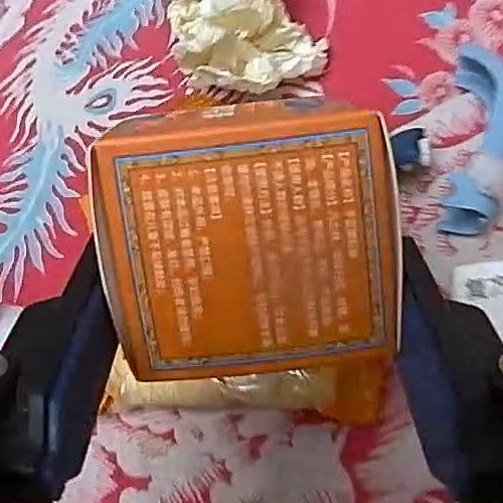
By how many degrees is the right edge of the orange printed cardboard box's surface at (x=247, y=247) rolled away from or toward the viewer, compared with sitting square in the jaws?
1° toward.
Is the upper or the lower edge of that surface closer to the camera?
Upper.
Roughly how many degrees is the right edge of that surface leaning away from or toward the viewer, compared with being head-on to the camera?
1° toward.
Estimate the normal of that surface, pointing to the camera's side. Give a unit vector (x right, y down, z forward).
x=-0.01, y=0.26, z=-0.97
